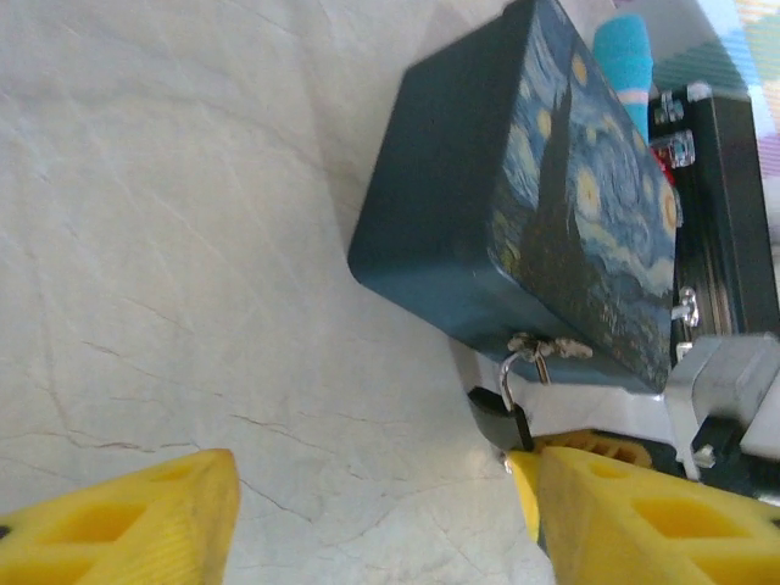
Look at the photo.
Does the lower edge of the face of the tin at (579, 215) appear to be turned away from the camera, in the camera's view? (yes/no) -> no
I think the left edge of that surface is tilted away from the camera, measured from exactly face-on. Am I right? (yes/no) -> no
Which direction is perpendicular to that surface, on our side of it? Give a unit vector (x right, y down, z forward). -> x=0.67, y=-0.08, z=-0.73
